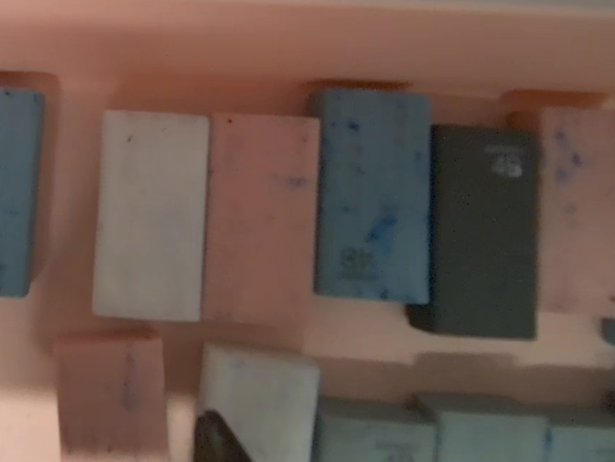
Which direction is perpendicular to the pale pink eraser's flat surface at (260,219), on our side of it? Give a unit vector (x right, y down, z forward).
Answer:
(0.39, 0.12, -0.91)
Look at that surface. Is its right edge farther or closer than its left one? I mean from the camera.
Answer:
Farther
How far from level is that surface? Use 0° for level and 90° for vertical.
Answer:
1°
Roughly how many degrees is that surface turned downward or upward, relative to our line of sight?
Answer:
6° downward
